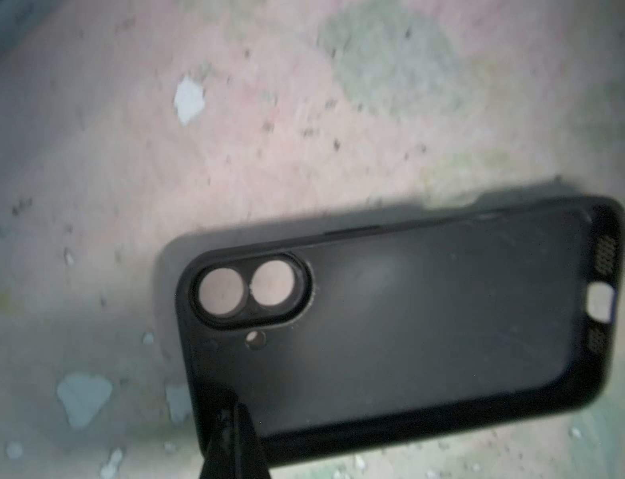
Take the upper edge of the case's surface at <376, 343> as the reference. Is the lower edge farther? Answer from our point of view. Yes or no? yes
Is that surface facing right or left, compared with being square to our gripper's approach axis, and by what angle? 3° right
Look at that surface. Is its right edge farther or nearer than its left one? farther
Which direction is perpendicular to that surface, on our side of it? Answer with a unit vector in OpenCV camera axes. (0.35, 0.08, -0.93)
